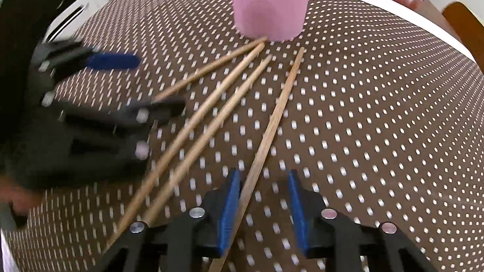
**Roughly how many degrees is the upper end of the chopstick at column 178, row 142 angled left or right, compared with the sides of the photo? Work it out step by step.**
Ends: upper column 263, row 42; lower column 110, row 248
Result: 37 degrees right

